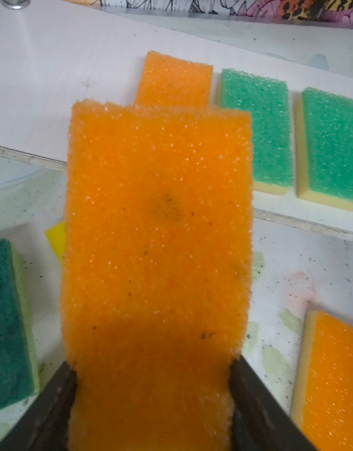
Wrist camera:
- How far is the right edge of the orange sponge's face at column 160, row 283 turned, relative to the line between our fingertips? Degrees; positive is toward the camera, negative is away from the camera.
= -2
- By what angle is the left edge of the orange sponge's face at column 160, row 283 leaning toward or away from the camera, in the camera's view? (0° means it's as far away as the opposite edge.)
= 3° toward
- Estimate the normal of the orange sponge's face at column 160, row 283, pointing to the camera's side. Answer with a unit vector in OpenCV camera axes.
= (0.12, -0.11, -0.99)
